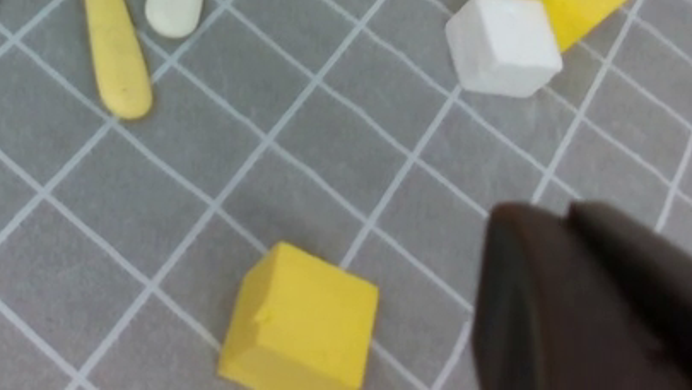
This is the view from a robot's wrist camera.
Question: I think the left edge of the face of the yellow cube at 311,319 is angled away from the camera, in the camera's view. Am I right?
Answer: no

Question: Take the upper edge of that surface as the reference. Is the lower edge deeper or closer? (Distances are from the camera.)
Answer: closer

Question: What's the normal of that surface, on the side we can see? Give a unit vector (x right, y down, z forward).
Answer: [0.45, -0.39, -0.80]

